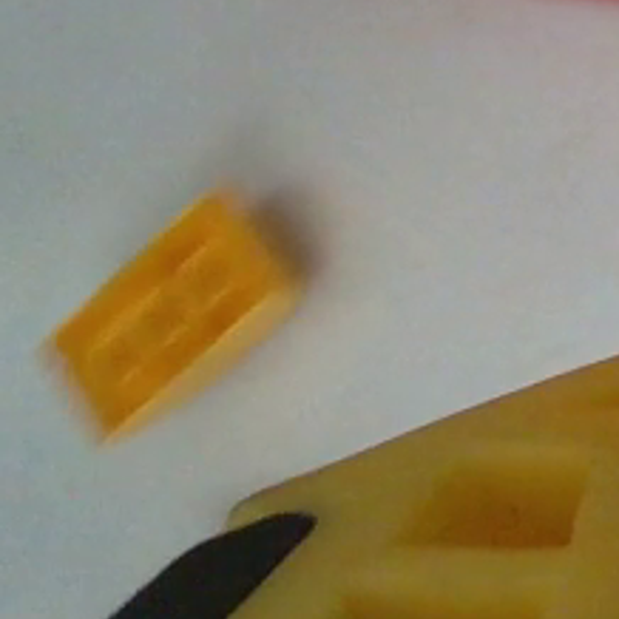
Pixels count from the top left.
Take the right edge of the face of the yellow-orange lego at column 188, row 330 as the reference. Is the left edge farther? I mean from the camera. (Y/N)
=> Y
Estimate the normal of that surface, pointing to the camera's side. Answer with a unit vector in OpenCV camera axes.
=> x=-0.60, y=0.20, z=-0.77
